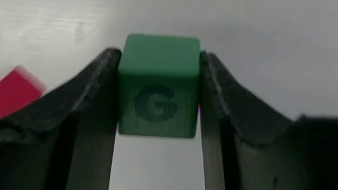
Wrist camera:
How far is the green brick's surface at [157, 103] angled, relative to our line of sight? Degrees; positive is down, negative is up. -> 37
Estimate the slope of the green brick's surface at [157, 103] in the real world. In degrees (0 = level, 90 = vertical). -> 27 deg.
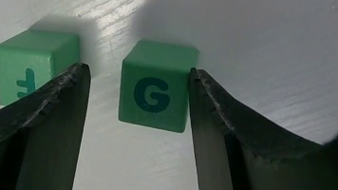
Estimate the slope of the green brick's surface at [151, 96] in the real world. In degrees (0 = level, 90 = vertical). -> 4 deg.
